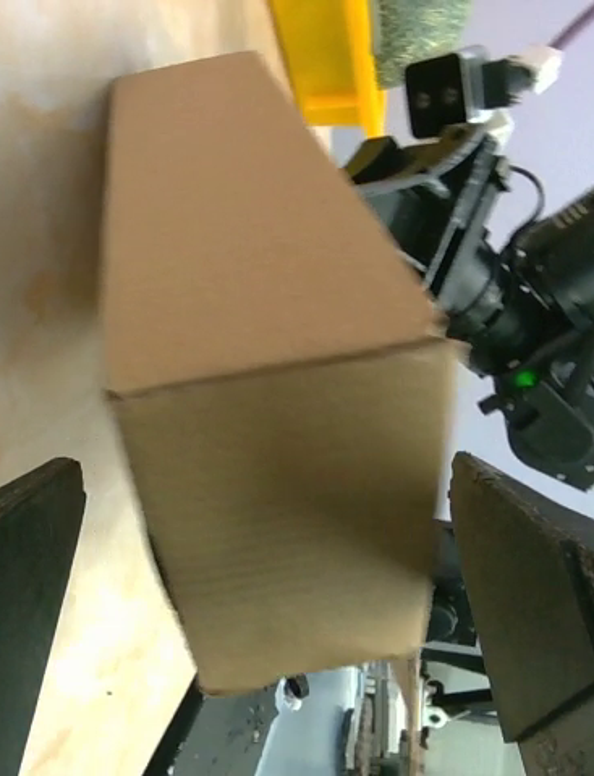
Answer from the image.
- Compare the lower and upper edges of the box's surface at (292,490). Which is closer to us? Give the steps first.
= Normal (right, down, forward): [0.18, 0.61, -0.78]
Result: Upper
